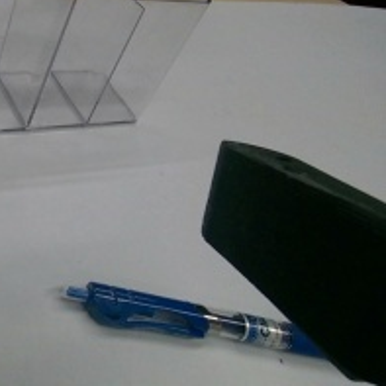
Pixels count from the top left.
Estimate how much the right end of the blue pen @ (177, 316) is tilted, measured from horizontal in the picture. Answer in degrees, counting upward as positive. -10
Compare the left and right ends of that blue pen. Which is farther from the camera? the right end
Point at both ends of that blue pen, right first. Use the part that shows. (321, 342) and (64, 297)
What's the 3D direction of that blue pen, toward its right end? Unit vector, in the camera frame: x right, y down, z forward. (0.83, 0.17, 0.53)
